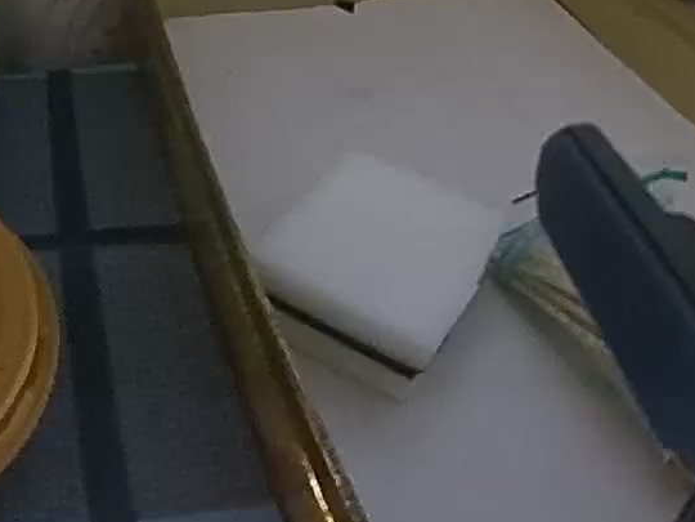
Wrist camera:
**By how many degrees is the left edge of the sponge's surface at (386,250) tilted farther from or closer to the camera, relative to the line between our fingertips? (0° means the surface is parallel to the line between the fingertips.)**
closer by 3°

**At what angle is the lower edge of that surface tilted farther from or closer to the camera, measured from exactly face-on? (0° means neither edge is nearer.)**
closer by 41°

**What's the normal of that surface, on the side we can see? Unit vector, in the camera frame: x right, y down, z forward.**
x=0.17, y=-0.64, z=-0.75

